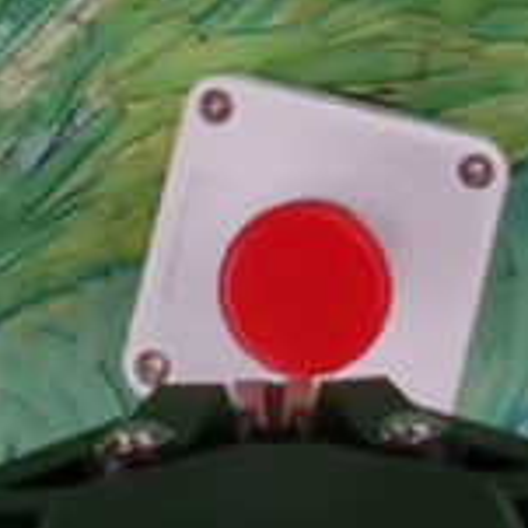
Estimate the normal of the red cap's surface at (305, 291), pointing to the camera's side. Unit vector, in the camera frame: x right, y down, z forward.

x=-0.01, y=0.07, z=-1.00

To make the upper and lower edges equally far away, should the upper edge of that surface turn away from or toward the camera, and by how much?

Turn it away from the camera by 5 deg.

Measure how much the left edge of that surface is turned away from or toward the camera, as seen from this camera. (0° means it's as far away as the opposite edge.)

Toward the camera by 1 deg.

